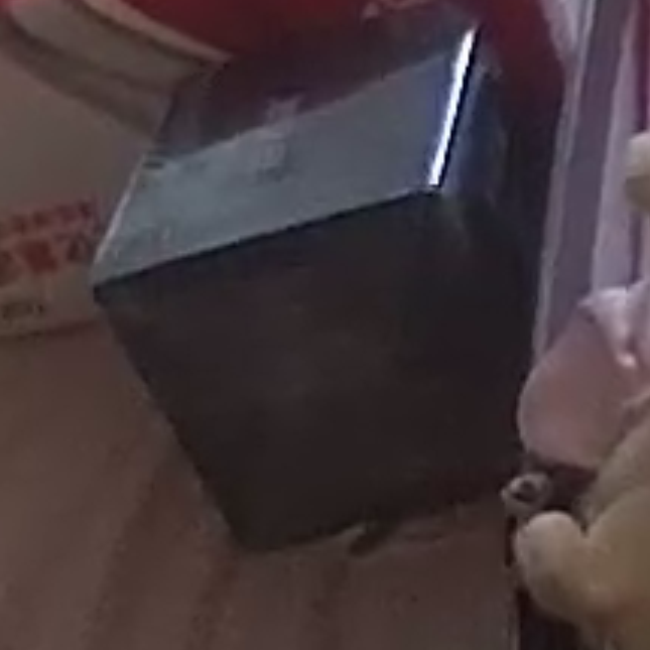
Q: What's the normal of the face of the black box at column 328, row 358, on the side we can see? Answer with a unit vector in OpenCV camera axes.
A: [-0.18, 0.56, -0.81]
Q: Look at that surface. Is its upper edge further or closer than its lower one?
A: closer
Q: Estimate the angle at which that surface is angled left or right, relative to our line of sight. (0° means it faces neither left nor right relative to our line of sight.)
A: left by 12°
